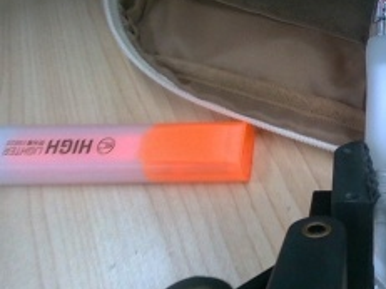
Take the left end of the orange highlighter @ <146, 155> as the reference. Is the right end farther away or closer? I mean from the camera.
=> closer
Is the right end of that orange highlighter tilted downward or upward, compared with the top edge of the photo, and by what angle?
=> 1 degree upward
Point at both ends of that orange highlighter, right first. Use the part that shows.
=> <253, 153> and <0, 158>
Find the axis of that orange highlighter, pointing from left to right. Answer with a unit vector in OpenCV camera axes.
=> x=0.88, y=-0.02, z=-0.47
